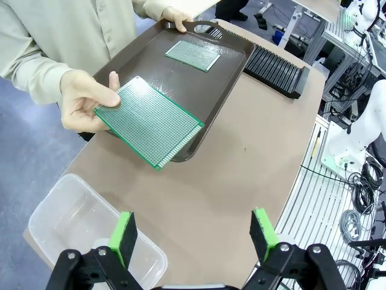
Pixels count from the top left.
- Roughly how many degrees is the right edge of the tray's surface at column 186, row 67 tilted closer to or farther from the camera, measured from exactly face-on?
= 2 degrees closer.
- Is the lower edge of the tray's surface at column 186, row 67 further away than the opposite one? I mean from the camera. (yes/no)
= No.
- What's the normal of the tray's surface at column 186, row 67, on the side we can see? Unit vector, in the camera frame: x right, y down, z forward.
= (0.01, -0.48, -0.88)
